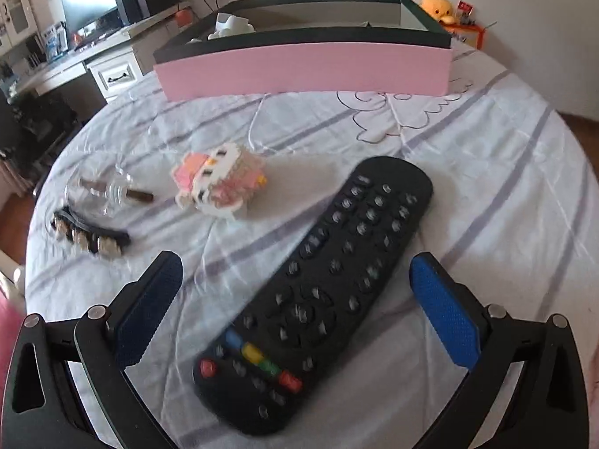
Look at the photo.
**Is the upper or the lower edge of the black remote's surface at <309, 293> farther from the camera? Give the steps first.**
Normal (right, down, forward): x=-0.06, y=-0.54, z=-0.84
Result: Upper.

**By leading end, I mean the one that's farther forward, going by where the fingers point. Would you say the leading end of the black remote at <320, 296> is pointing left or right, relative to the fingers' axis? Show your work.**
Ends: upper <407, 161>; lower <217, 416>
Axis, lower to upper (right, down, forward): x=0.59, y=-0.70, z=0.40
Fingers: x=-0.02, y=-0.42, z=0.91
Result: Right.

